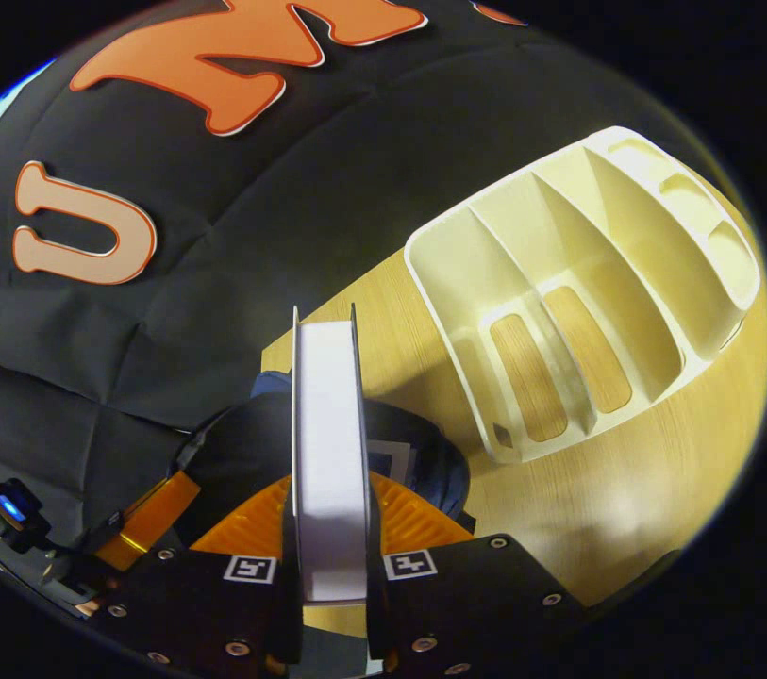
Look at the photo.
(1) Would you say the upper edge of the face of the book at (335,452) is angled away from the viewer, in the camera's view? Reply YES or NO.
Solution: YES
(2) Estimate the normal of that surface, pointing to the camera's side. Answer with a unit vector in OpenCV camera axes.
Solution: x=0.12, y=-0.55, z=-0.83
